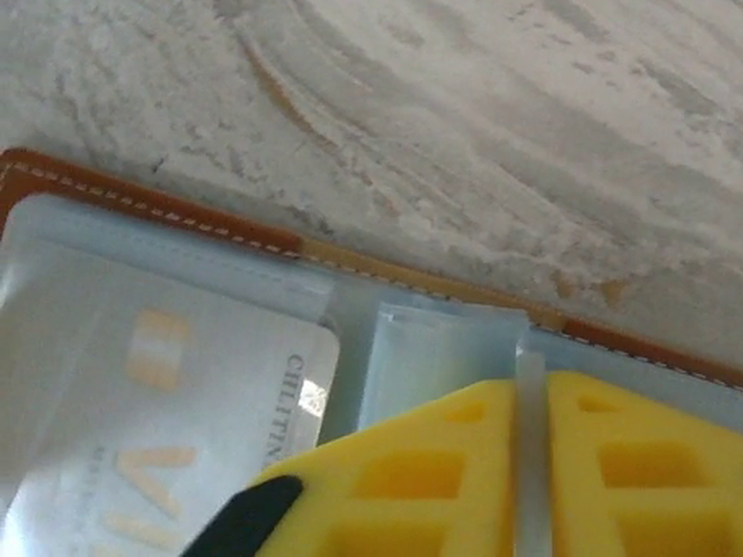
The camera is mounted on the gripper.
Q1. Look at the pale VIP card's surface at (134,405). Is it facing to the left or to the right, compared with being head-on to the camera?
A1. to the left

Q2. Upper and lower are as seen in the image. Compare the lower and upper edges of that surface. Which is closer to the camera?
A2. the upper edge

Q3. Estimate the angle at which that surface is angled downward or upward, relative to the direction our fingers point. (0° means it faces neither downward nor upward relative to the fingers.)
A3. upward by 30°

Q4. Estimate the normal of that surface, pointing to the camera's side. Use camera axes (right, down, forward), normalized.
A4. [-0.30, 0.09, -0.95]

